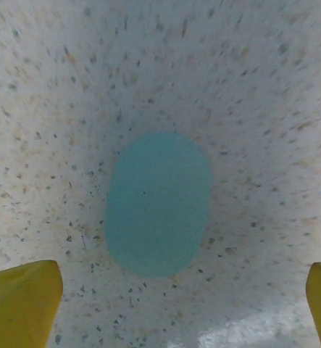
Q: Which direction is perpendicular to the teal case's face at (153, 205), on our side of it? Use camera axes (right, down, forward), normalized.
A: x=-0.06, y=0.01, z=-1.00
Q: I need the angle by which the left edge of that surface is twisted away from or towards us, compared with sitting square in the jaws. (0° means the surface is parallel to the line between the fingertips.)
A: towards us by 1°
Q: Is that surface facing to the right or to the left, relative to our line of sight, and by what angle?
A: to the left by 5°
